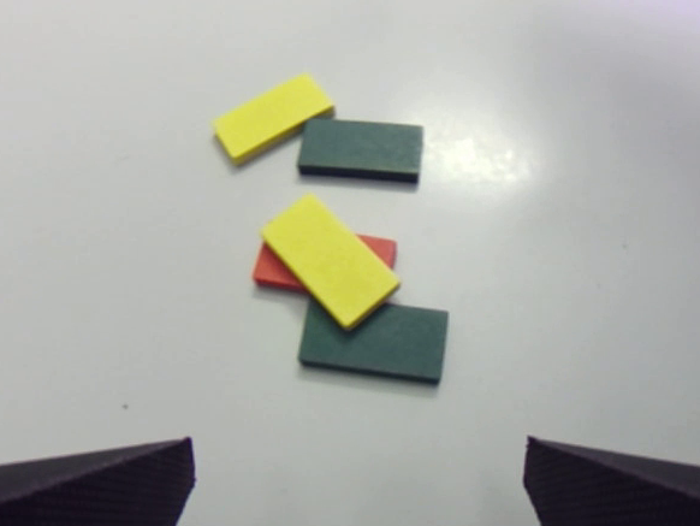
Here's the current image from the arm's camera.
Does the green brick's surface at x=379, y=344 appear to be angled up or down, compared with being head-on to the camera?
Up
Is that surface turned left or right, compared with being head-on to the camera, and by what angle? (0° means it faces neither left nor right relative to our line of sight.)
0 deg
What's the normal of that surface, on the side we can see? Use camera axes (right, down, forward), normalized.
(-0.06, -0.40, -0.91)
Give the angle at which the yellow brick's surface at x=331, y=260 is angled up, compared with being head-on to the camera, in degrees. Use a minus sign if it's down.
25
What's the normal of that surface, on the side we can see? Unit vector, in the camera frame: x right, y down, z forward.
(-0.06, -0.41, -0.91)
